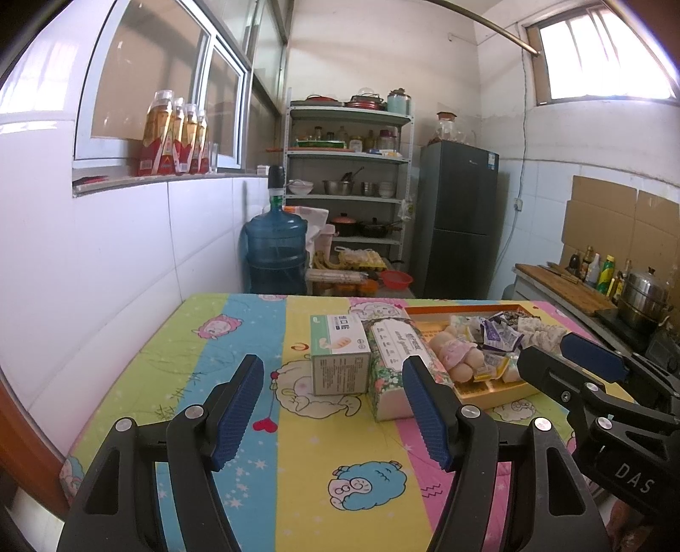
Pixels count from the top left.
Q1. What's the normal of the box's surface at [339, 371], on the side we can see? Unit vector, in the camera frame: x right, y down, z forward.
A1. (0.14, 0.33, -0.93)

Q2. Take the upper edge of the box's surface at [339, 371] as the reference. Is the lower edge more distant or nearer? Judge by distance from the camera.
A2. more distant

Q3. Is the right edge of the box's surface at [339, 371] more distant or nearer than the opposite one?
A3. more distant

